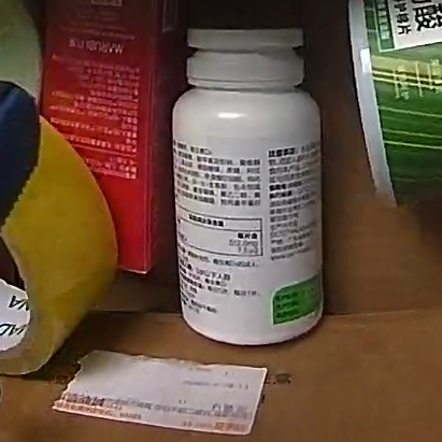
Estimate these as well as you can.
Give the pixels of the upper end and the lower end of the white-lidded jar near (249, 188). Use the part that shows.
(247, 29) and (255, 344)
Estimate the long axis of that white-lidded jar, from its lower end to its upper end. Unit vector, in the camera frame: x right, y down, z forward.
(-0.02, -0.97, -0.25)
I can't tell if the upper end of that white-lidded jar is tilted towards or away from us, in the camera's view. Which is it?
towards us
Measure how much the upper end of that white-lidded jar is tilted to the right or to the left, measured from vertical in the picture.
1° to the left
